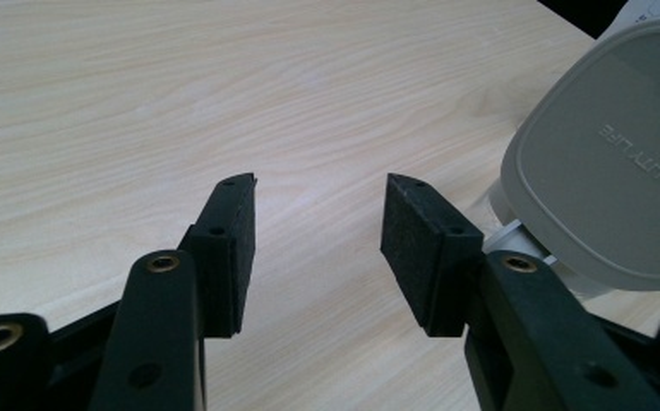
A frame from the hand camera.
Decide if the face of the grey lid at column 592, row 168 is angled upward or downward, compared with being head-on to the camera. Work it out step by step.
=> Normal (right, down, forward): [-0.80, 0.34, -0.50]
Result: downward
